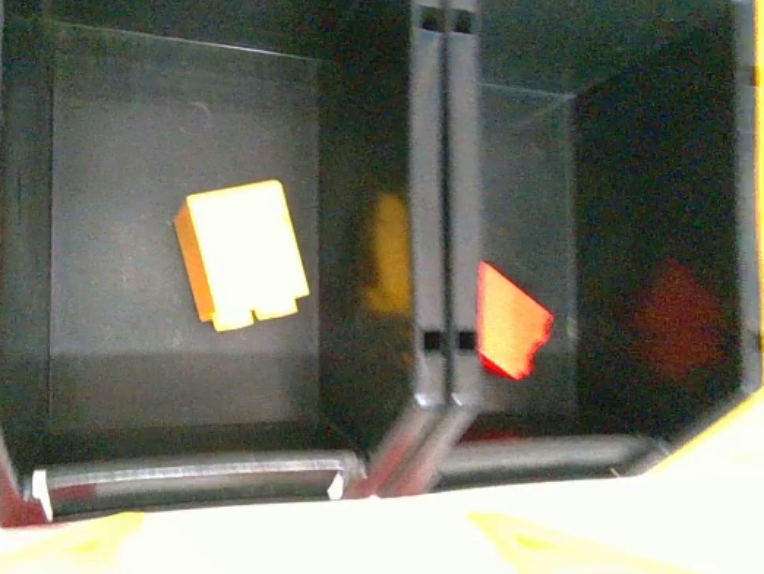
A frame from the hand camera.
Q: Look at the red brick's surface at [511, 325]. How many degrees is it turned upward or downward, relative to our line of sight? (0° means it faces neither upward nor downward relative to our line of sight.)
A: upward by 2 degrees
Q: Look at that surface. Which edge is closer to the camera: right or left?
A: the left edge
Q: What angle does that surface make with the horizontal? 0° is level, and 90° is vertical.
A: 1 degree
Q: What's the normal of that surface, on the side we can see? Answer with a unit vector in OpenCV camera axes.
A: (0.42, -0.09, -0.90)
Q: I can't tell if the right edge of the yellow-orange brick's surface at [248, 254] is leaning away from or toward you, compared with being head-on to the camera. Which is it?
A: away from me
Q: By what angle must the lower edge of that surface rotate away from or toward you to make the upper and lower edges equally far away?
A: turn it away from me by 7 degrees
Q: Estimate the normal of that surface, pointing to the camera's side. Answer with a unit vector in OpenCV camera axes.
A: (0.41, -0.07, -0.91)
